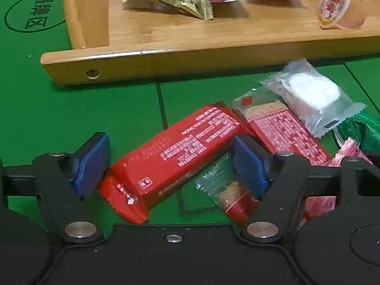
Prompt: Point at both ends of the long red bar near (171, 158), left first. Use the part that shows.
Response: (108, 204) and (231, 110)

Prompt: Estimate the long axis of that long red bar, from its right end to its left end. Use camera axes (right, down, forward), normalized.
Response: (-0.72, 0.57, -0.40)

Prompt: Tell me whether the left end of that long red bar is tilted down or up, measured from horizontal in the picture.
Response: Down

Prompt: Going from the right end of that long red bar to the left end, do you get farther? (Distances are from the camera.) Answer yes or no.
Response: No

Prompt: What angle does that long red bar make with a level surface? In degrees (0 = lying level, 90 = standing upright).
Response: 2 degrees

